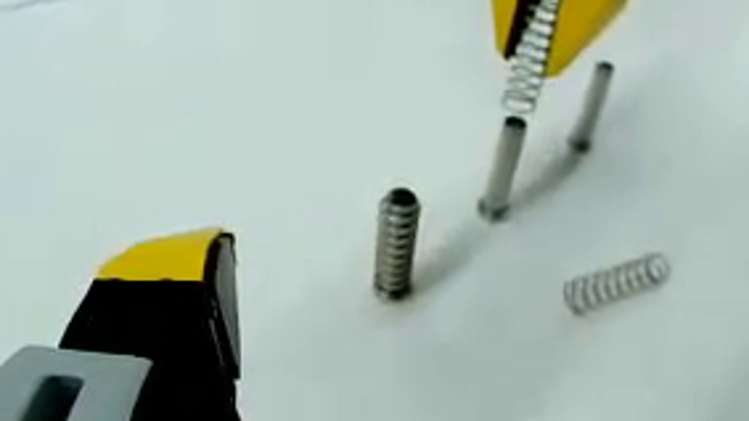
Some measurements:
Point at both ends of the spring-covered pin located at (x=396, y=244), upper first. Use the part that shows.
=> (x=401, y=188) and (x=391, y=299)
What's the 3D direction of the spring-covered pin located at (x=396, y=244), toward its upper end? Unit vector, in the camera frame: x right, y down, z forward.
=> x=0.06, y=-0.71, z=-0.70
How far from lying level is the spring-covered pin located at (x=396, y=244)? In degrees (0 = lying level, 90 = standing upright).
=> 89 degrees
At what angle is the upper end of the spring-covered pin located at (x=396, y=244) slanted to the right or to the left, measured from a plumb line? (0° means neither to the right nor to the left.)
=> 0 degrees
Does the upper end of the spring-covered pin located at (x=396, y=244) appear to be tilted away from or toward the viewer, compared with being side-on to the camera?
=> toward
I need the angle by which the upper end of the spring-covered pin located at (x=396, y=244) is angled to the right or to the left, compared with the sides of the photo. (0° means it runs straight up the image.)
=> 5 degrees right
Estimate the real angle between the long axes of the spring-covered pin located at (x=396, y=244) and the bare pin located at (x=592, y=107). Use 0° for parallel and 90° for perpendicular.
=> 2 degrees
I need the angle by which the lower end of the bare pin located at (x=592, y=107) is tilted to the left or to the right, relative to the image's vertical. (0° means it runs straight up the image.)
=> 19 degrees left
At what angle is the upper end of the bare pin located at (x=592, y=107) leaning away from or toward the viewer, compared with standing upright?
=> 1 degree away
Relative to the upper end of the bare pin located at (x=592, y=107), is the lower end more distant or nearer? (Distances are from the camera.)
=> more distant
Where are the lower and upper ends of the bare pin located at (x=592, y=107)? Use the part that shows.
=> (x=576, y=152) and (x=607, y=61)
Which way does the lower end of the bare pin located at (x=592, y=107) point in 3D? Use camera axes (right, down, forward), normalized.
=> x=-0.09, y=0.69, z=0.72
